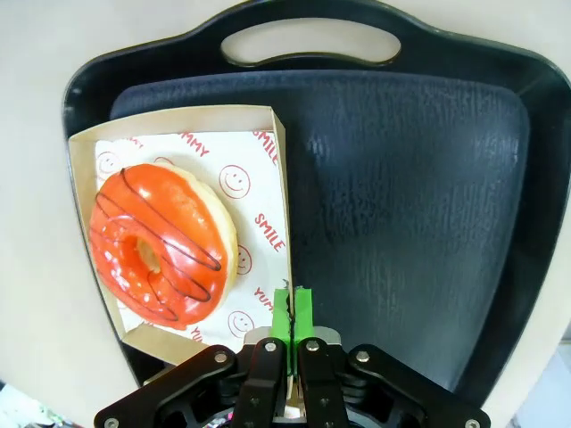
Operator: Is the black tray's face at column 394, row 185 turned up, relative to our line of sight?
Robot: No
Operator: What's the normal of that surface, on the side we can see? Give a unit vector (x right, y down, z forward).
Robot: x=-0.14, y=0.35, z=-0.93
